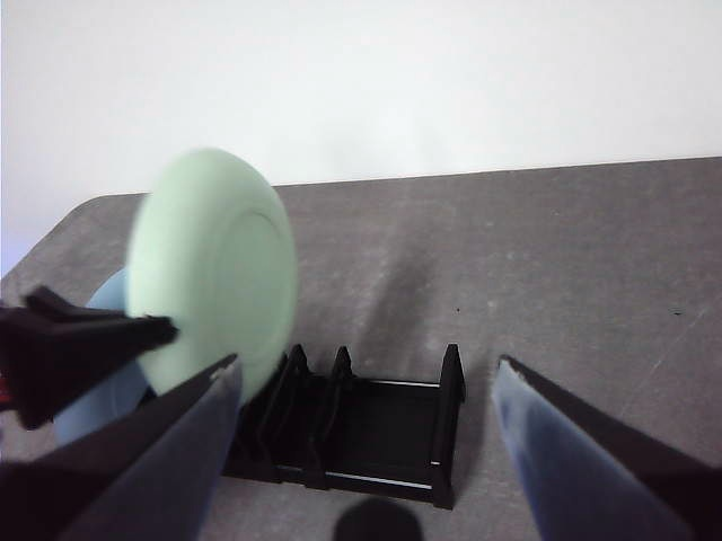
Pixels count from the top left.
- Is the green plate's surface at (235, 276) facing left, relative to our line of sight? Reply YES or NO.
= NO
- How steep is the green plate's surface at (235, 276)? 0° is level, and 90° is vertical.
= 90°.
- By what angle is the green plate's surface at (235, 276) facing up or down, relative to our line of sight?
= 5° down.
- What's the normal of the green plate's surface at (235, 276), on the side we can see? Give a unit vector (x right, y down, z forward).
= [0.92, 0.04, -0.38]
